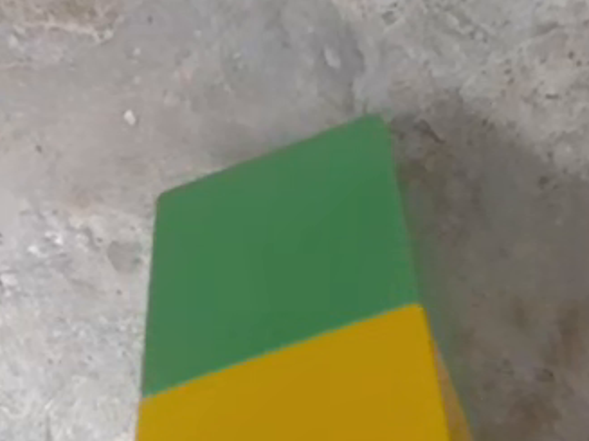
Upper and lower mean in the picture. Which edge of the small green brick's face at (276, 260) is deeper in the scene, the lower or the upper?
The upper edge

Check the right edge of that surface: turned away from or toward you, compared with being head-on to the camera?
Toward me

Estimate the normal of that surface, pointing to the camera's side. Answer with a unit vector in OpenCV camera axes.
x=-0.32, y=-0.82, z=-0.48

